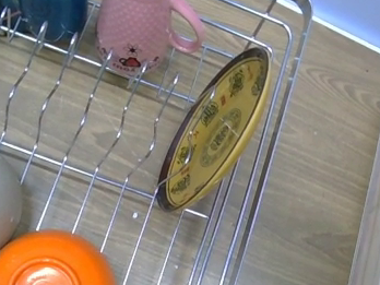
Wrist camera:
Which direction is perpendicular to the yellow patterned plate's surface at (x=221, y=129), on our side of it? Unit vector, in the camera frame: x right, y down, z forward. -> x=-0.79, y=-0.46, z=-0.41
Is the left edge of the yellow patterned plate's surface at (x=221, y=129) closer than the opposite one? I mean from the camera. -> no
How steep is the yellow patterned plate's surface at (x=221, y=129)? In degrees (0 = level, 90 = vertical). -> 69°
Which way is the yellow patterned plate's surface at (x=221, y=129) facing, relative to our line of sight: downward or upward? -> up
